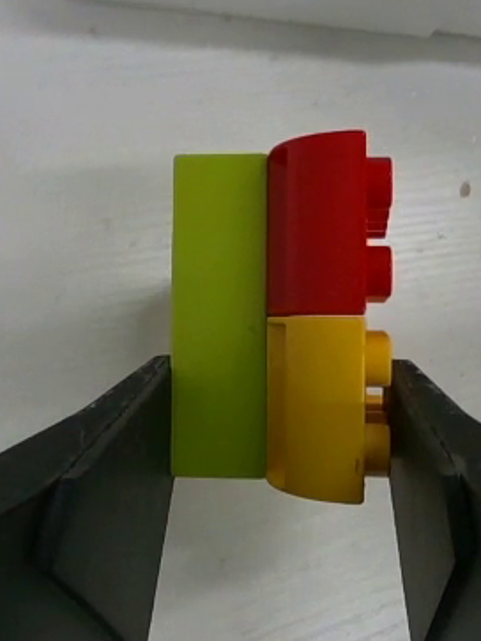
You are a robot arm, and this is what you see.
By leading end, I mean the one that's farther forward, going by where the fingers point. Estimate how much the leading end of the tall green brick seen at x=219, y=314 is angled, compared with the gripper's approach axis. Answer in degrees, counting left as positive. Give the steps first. Ends: upper x=219, y=152; lower x=218, y=477
Axis, lower to upper (right, down, forward): [0.00, -1.00, 0.07]
Fingers: [0.07, -0.80, 0.60]
Result: 0
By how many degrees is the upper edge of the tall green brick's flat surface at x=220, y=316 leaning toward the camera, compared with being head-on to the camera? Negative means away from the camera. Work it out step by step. Normal (right, down, forward): [-0.20, -0.07, -0.98]
Result: -4
